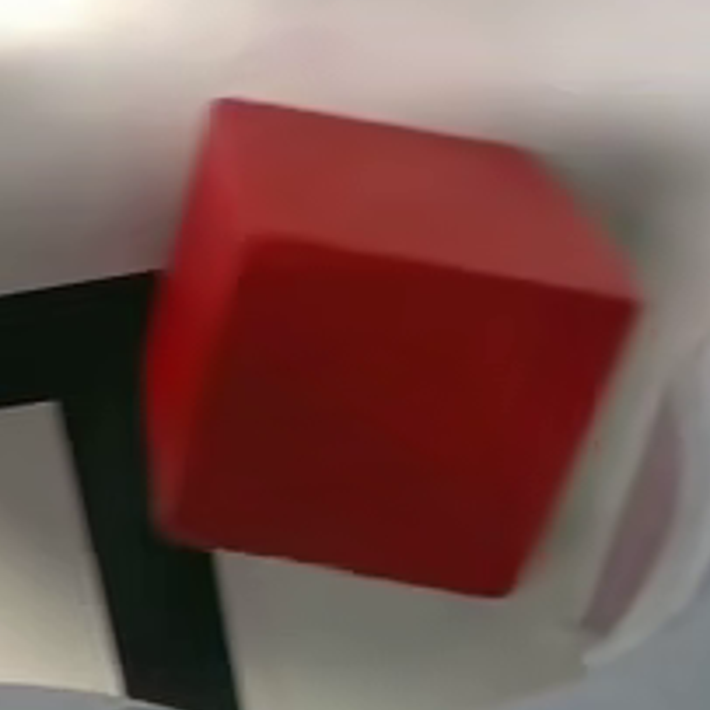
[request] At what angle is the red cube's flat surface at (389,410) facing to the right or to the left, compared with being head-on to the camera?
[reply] 10 degrees to the right
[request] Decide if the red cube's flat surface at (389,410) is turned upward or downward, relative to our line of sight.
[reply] downward
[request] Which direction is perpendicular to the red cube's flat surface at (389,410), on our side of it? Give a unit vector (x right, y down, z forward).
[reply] (0.14, 0.48, -0.86)
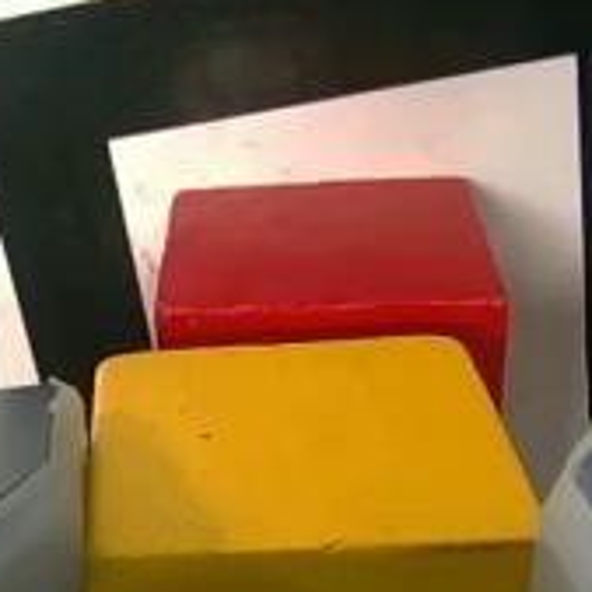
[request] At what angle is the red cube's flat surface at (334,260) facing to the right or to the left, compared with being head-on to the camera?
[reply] 2 degrees to the left
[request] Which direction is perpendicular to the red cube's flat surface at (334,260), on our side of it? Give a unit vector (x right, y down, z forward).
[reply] (-0.03, -0.91, -0.40)
